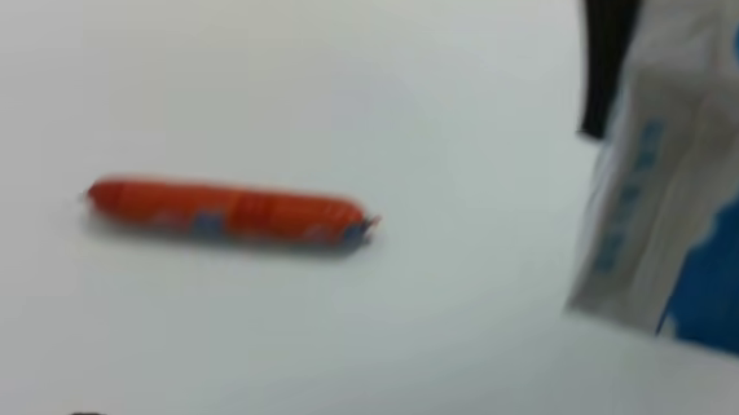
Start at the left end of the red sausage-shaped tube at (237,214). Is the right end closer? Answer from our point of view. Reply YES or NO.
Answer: YES
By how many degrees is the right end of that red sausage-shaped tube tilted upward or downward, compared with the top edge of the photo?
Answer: 6 deg downward
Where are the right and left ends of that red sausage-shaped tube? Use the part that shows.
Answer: (375,229) and (85,198)
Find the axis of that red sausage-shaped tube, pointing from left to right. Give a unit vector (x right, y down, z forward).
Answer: x=0.97, y=0.10, z=-0.21
